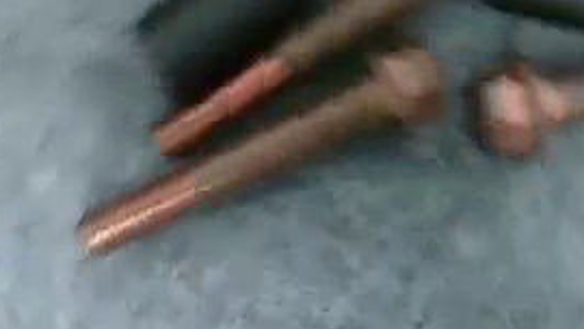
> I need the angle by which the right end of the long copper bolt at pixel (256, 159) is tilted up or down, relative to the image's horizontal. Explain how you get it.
Ends: right (441, 72); left (81, 241)
Result: 25° up
